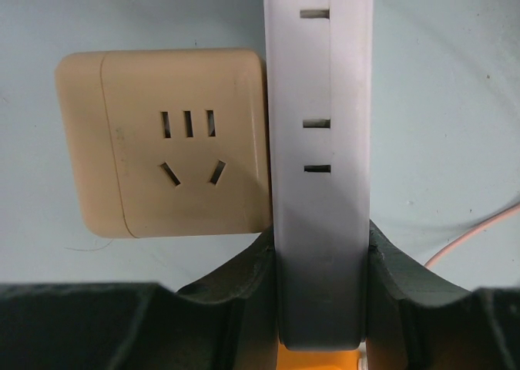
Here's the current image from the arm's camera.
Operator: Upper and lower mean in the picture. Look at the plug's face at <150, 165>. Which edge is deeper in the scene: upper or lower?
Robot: lower
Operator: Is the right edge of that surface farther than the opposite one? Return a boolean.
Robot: false
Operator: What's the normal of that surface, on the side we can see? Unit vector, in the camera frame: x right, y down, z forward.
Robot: (-0.15, 0.26, -0.95)
